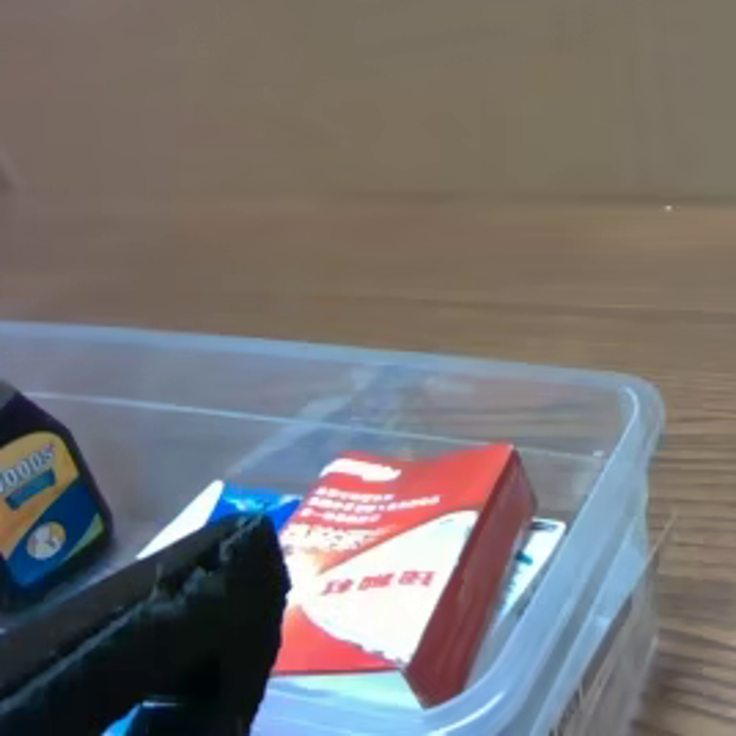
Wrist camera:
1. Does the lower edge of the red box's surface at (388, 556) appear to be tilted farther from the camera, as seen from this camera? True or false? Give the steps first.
Normal (right, down, forward): (-0.34, -0.84, -0.42)
Result: false
